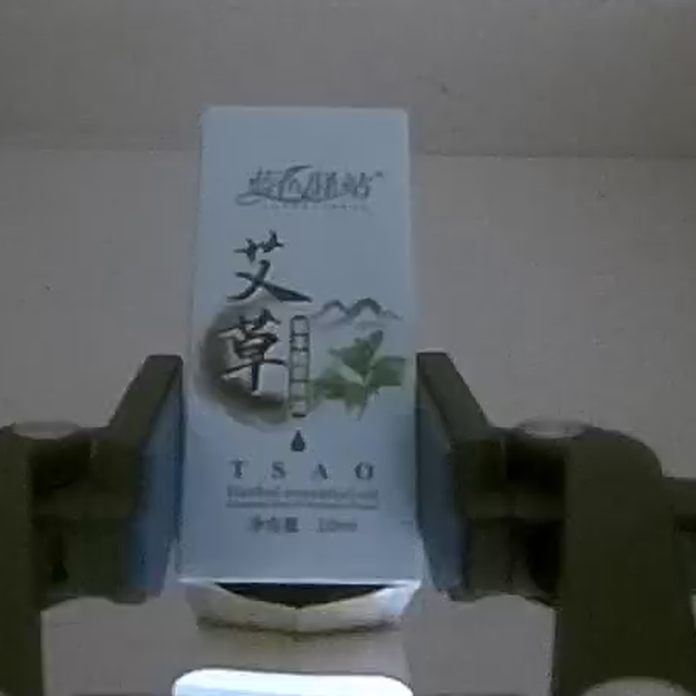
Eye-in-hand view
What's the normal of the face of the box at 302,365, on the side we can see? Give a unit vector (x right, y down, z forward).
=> (-0.01, -0.38, -0.92)
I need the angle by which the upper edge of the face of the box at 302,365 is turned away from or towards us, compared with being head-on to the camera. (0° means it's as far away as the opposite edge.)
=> Away from us by 22 degrees.
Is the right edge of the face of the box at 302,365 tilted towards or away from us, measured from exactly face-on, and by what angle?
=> Towards us by 2 degrees.
